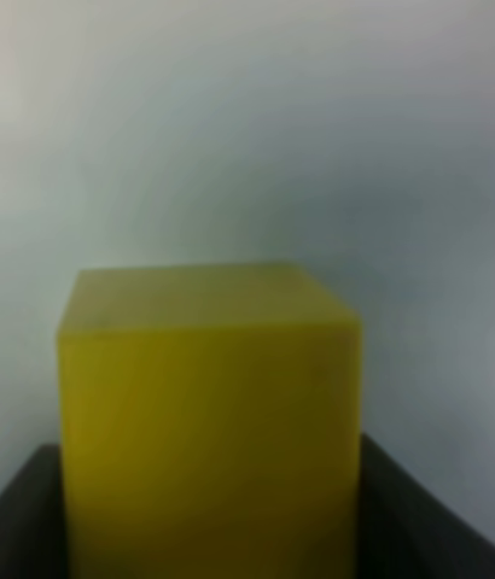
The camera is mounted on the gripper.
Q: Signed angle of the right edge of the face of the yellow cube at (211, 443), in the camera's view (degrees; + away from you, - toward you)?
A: 8
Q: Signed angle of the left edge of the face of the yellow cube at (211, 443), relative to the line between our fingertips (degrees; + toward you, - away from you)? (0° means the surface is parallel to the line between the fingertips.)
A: 3
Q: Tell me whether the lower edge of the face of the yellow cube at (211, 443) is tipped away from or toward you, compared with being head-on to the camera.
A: Away from me.
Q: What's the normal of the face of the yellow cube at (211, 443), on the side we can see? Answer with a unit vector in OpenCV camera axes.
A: x=0.18, y=0.11, z=-0.98
